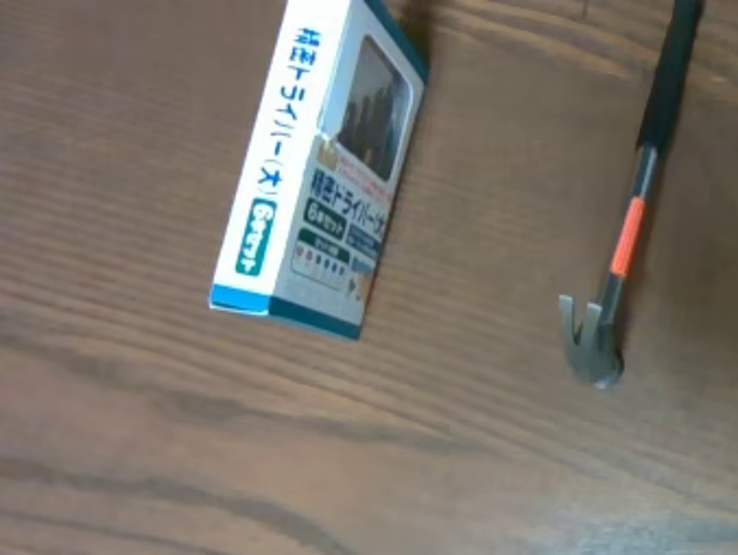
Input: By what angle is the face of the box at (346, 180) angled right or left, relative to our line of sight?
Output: 62° right
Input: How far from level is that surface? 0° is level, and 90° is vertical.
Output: 87°
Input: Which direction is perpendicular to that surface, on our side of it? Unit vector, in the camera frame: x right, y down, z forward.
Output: [0.89, 0.17, -0.43]
